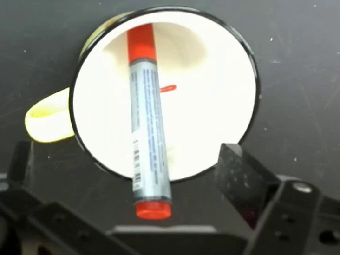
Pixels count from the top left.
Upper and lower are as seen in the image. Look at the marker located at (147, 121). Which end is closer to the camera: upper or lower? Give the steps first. Ends: upper (140, 25); lower (154, 219)
Axis, lower to upper (right, down, forward): x=-0.09, y=-0.89, z=0.45
Result: the lower end
